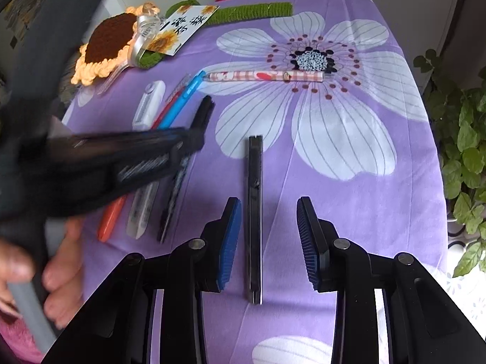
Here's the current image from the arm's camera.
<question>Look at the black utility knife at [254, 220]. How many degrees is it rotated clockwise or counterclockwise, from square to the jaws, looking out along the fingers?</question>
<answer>CCW by 1°</answer>
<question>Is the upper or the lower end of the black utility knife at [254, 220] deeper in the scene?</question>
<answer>Upper</answer>
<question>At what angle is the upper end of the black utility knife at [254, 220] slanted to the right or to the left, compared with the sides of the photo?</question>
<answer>0°</answer>
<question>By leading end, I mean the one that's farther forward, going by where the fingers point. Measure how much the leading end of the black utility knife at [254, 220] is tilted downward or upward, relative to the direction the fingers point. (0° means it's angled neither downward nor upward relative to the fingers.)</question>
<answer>Up by 46°</answer>
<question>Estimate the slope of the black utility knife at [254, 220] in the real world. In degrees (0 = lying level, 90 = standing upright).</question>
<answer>0°</answer>
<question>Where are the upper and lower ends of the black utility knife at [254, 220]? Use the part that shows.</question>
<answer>[255, 135] and [255, 304]</answer>
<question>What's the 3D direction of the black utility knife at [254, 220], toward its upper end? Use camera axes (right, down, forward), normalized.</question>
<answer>x=0.04, y=-0.94, z=0.34</answer>
